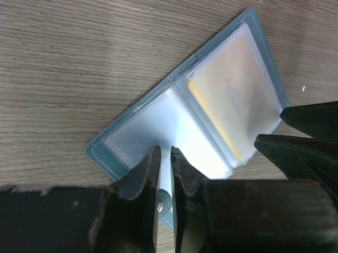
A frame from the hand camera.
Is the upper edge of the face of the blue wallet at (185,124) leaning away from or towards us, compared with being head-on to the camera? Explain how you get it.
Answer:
Normal (right, down, forward): [0.29, 0.26, -0.92]
Result: towards us
